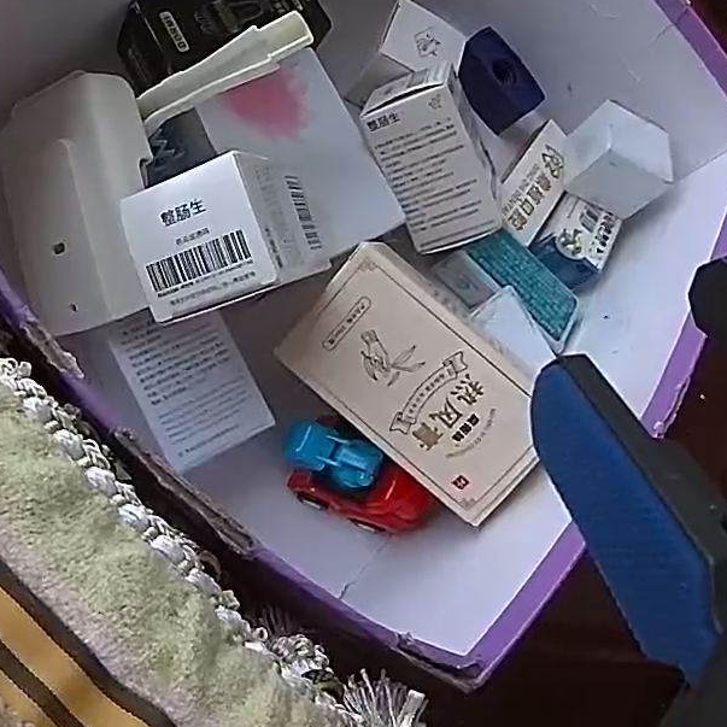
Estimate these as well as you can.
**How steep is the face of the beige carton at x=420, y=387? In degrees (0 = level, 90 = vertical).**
40 degrees

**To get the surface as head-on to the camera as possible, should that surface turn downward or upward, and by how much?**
turn it up by 11 degrees

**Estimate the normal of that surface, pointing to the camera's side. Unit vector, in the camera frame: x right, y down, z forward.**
(-0.15, 0.15, -0.98)

